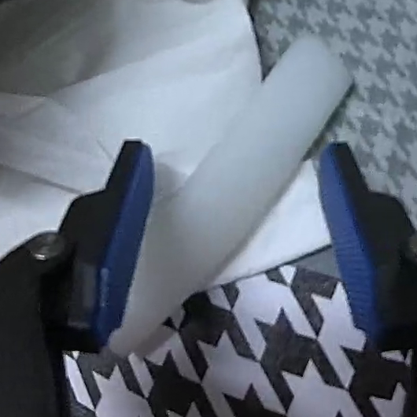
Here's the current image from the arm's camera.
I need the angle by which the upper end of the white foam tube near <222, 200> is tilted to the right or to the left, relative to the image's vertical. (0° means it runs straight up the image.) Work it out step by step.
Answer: Ends: upper <327, 45>; lower <110, 348>
Result: 36 deg right
